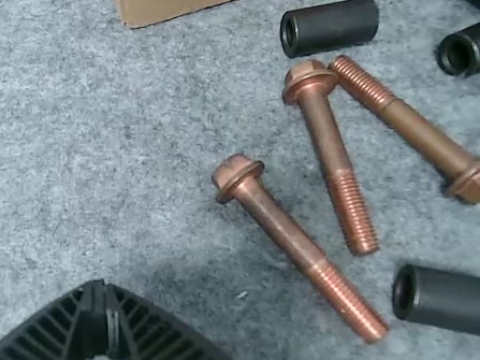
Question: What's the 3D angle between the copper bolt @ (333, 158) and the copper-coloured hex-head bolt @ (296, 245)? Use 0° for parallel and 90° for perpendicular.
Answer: 27 degrees

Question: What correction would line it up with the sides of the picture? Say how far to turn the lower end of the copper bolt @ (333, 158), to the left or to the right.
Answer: turn it left by 18 degrees

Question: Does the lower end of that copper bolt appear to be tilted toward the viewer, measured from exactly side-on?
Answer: yes

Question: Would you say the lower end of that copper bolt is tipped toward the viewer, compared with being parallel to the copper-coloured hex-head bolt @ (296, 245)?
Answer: yes

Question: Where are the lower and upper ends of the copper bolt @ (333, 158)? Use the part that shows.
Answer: (365, 254) and (301, 62)

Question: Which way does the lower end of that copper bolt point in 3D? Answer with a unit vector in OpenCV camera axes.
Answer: [0.23, 0.90, -0.37]

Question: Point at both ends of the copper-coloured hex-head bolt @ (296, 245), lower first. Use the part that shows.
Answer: (379, 340) and (223, 161)

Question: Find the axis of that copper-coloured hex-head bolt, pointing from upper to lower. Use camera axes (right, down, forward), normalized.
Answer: [0.63, 0.74, -0.22]

